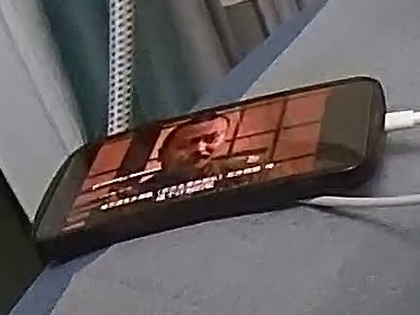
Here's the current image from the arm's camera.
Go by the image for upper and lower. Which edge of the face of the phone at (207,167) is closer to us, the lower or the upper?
the lower edge
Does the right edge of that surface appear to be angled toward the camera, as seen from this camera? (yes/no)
yes
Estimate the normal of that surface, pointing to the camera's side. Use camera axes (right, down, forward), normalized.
[-0.32, -0.81, -0.49]
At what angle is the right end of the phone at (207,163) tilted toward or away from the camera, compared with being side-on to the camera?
16° toward the camera
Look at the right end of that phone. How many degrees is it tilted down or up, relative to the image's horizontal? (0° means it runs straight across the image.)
16° up
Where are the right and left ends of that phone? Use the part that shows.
(388,120) and (31,220)
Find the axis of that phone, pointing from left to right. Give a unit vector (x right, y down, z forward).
[0.94, -0.22, -0.26]
